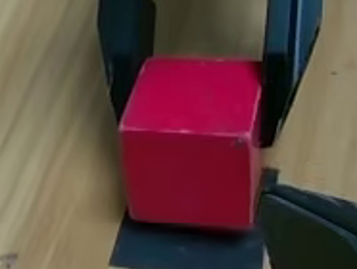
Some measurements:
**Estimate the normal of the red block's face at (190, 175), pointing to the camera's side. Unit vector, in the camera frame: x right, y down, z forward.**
x=-0.19, y=0.59, z=-0.79

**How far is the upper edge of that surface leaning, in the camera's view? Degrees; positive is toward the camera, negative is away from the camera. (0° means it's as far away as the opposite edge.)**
40

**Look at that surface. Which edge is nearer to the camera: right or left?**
Right.

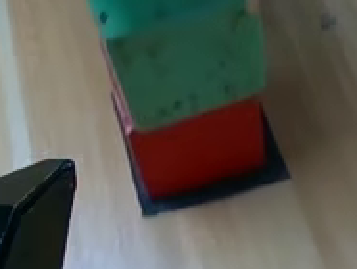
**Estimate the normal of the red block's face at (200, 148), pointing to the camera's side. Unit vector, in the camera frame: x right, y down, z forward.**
x=0.25, y=0.74, z=-0.62

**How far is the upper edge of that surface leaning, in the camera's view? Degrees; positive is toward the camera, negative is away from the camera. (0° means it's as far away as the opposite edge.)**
51

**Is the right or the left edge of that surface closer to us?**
Left.

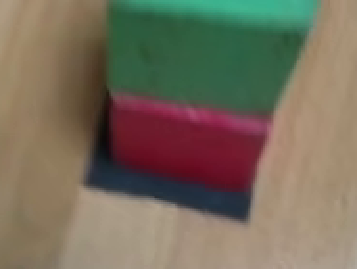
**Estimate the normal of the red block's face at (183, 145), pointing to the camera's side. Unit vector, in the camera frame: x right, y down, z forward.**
x=-0.18, y=0.87, z=-0.46

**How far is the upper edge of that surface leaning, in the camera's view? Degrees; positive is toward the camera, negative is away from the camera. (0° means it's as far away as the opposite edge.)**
62

